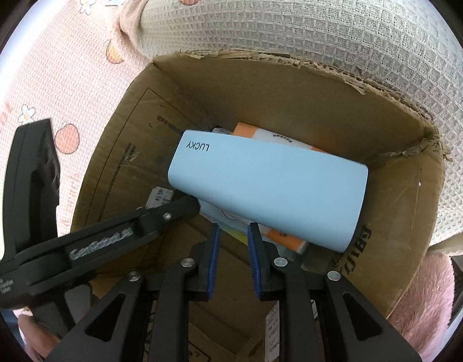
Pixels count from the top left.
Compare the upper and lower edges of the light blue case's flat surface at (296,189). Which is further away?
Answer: Upper
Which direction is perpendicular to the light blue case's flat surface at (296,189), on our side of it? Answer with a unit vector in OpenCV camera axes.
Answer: x=-0.46, y=-0.19, z=-0.87
